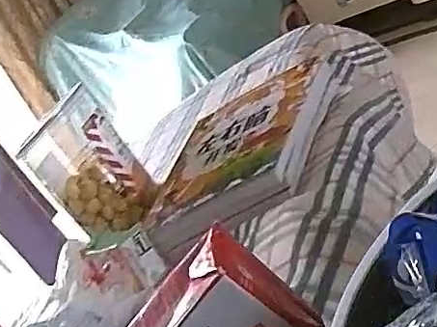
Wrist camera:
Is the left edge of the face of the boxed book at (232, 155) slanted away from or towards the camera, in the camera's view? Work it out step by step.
Normal (right, down, forward): x=-0.62, y=-0.71, z=-0.33
Result: Away

